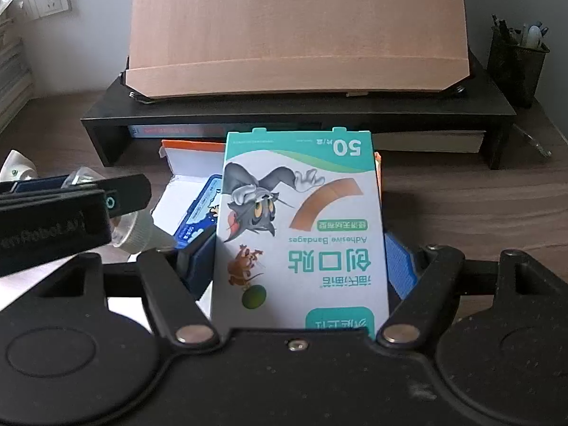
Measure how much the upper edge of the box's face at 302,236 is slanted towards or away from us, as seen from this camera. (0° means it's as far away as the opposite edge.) away from us by 18°
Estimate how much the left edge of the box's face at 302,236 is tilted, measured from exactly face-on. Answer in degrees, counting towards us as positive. -1
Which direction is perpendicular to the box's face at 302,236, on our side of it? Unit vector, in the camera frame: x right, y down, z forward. [-0.06, -0.37, -0.93]
